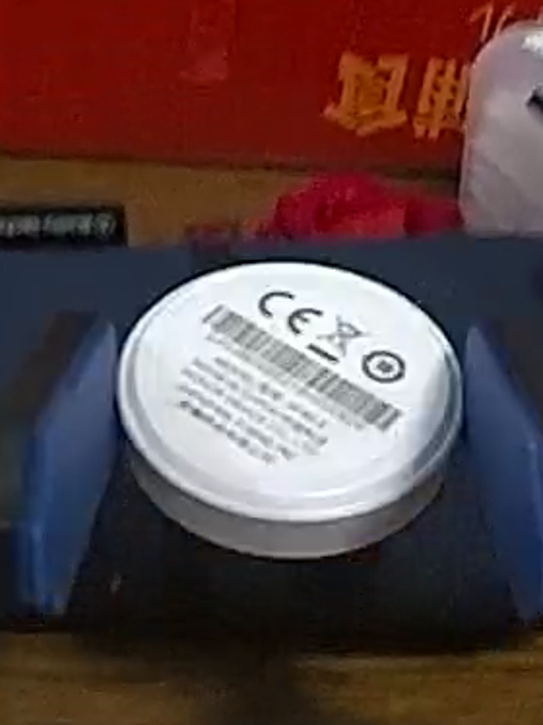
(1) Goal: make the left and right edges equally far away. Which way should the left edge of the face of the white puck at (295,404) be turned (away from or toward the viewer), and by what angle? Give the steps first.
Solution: Normal (right, down, forward): x=0.04, y=-0.64, z=-0.77
Result: turn it 4° away from the viewer
